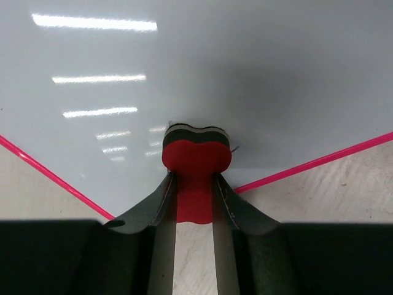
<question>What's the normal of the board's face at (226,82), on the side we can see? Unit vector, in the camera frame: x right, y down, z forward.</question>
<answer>[0.01, 0.56, -0.83]</answer>
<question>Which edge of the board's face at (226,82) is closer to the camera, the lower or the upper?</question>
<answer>The upper edge</answer>
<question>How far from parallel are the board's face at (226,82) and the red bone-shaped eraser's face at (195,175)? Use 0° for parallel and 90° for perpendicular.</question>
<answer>7°</answer>
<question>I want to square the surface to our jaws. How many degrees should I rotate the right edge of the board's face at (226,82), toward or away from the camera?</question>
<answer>Turn it toward the camera by 1°</answer>
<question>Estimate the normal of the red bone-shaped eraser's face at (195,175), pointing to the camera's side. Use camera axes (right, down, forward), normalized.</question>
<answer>[0.05, 0.47, -0.88]</answer>
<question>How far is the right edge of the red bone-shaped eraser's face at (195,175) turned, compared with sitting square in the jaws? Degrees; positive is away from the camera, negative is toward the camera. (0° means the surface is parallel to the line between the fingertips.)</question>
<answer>3</answer>
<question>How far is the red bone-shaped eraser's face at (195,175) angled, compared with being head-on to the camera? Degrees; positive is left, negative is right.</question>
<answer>-3</answer>
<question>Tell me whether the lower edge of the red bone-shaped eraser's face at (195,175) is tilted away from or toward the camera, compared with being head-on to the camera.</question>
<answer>Away from the camera</answer>
